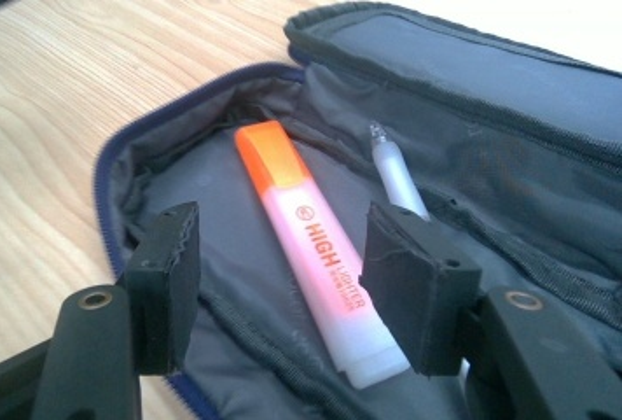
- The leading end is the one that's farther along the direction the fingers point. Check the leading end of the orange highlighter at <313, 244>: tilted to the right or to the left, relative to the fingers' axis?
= Left.
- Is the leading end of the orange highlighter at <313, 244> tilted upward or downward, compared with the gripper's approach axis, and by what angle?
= Up by 37 deg.
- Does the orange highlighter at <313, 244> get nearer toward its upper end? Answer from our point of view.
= No.
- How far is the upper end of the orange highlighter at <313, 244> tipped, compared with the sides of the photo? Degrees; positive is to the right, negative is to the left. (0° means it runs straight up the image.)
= -25
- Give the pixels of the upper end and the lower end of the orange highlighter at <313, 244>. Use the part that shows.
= <255, 120> and <376, 382>
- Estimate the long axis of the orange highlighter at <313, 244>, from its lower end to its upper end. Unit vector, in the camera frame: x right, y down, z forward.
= (-0.38, -0.78, 0.50)
